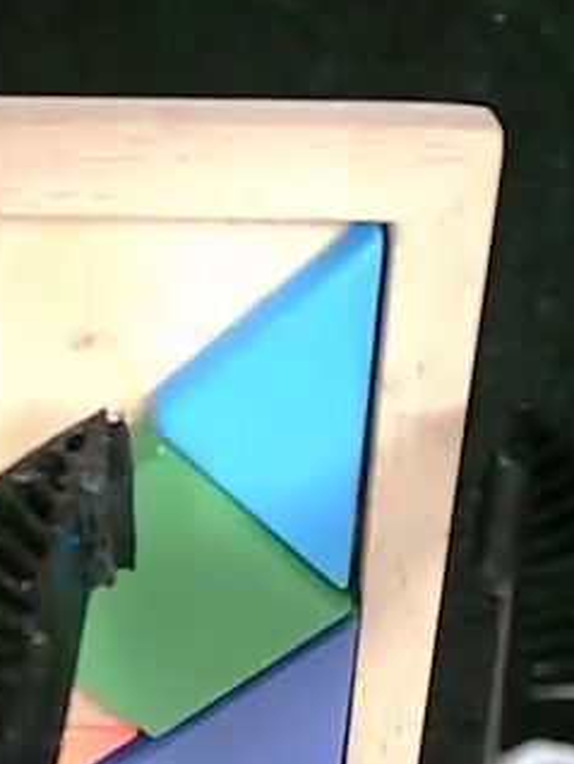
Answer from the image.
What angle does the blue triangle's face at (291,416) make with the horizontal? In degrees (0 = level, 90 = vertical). 1°
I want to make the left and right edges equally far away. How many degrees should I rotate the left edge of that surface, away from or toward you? turn it 7° away from me
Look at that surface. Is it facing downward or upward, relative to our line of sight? downward
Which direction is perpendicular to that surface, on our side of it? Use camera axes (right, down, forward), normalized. x=0.09, y=0.51, z=-0.86
